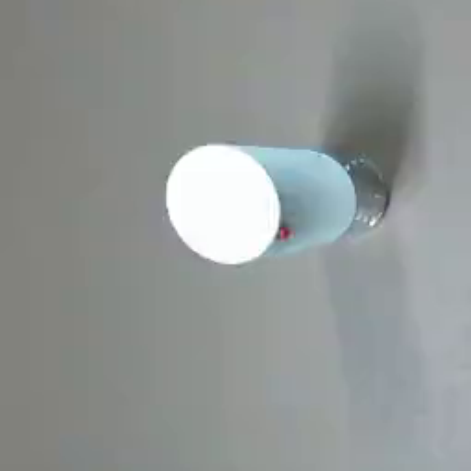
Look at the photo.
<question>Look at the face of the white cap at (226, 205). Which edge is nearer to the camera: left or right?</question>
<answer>The right edge.</answer>
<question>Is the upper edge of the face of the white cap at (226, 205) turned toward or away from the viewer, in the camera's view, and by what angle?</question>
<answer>5 degrees toward the viewer.</answer>
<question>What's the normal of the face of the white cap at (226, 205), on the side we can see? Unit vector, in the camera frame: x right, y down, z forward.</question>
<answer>x=-0.45, y=0.11, z=-0.88</answer>
